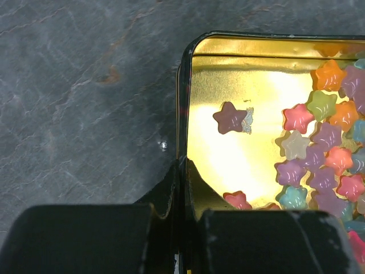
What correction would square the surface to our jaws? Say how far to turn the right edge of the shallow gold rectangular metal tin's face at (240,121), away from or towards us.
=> turn it towards us by 1 degree
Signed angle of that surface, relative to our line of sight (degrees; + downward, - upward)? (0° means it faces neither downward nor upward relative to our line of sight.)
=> 1
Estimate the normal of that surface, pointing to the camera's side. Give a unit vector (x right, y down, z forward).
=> (0.00, 0.08, -1.00)
